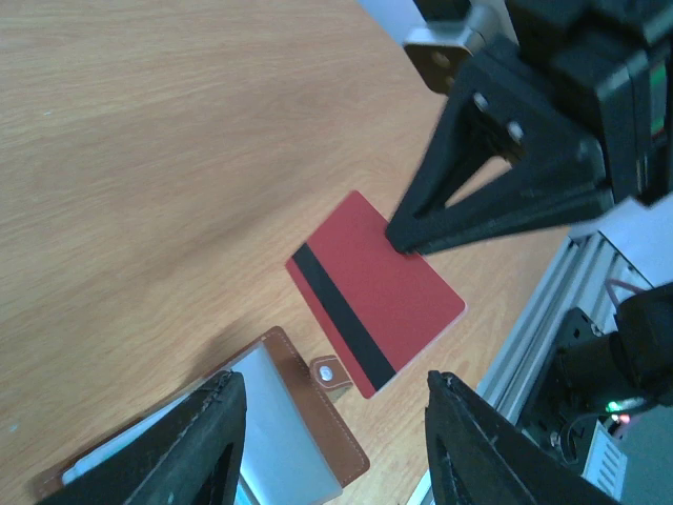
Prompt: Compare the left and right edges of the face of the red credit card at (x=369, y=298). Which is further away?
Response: The left edge.

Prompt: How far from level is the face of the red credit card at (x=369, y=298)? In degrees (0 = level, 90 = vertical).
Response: 63°.

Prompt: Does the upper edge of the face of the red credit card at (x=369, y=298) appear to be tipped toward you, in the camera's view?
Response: No.

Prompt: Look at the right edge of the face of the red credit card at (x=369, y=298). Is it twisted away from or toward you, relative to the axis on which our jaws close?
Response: Toward me.

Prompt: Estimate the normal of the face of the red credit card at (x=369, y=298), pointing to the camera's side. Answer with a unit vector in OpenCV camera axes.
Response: [-0.58, -0.34, -0.74]

